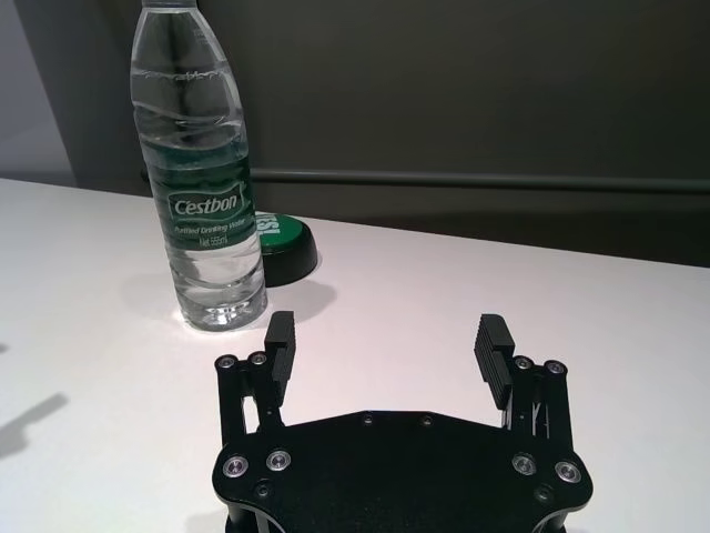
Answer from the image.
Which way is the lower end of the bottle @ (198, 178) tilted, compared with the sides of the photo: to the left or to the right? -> Right
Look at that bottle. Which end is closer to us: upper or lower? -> Upper
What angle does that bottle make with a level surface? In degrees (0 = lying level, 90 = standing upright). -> 88 deg
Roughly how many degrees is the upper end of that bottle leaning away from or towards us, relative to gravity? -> Away by 1 deg
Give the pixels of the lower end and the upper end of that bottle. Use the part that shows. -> (225, 329) and (167, 0)
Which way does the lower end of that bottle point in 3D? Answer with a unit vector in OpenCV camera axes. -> [0.00, 0.88, 0.47]
